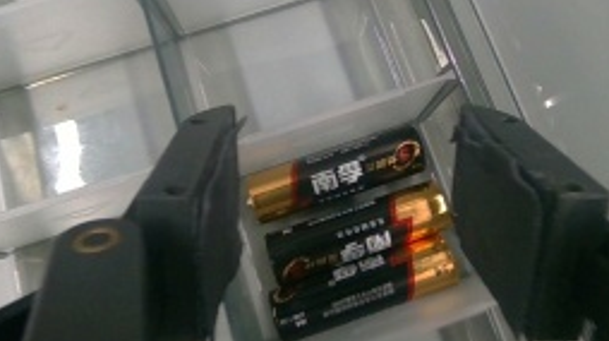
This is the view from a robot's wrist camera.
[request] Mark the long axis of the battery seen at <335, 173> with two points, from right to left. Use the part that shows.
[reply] <422, 144> and <248, 202>
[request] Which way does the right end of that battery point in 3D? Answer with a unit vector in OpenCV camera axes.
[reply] [0.95, -0.31, 0.04]
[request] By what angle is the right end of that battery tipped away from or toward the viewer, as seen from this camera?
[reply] Away by 6 degrees
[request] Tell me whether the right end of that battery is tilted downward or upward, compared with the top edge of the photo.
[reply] Up
